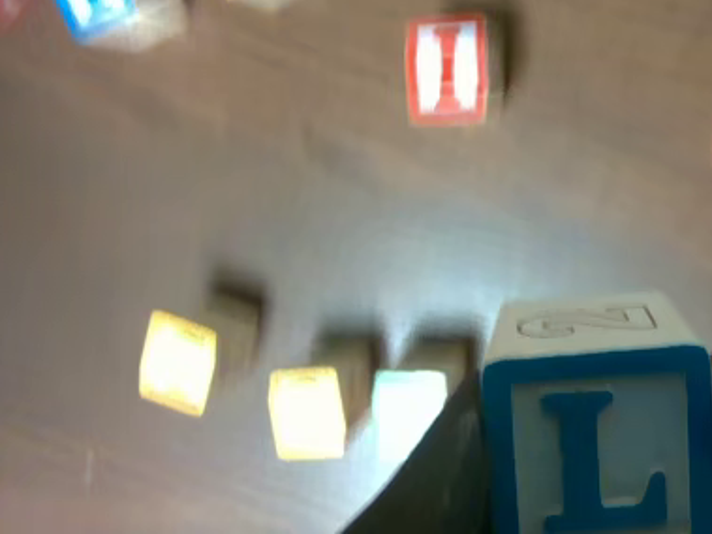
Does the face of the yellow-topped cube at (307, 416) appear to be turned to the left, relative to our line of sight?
Yes
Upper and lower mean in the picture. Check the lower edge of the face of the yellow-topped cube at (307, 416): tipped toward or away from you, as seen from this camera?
Away
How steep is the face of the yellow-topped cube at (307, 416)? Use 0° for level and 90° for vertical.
2 degrees
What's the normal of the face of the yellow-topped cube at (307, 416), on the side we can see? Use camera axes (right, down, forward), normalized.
(-0.40, 0.25, -0.88)
